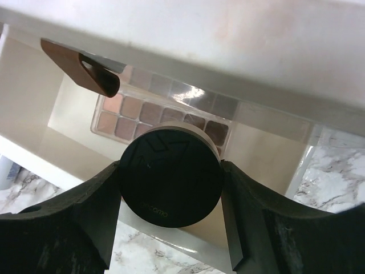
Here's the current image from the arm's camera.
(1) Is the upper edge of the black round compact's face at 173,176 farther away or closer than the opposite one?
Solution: Closer
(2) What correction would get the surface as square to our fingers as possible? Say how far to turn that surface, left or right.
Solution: Turn it 7° right
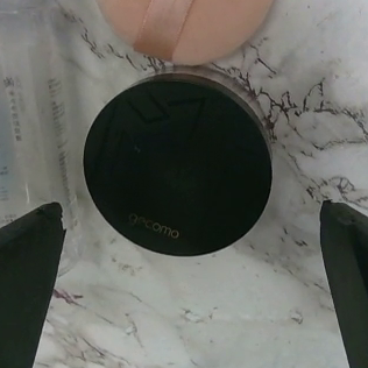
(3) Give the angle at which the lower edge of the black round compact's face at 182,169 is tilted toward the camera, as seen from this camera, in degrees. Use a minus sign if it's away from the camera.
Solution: -22
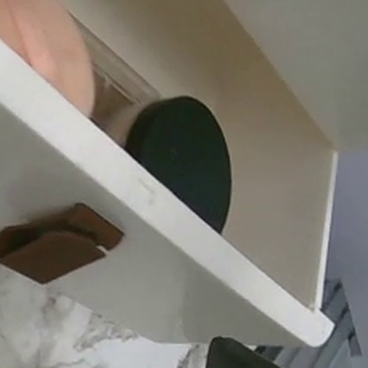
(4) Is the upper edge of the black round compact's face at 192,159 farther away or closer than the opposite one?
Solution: Farther away
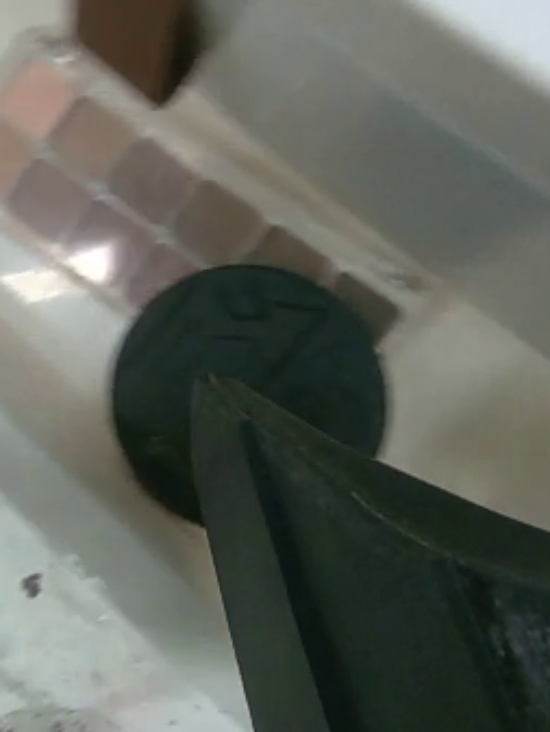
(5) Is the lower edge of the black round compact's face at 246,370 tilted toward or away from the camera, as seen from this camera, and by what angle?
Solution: 3° away
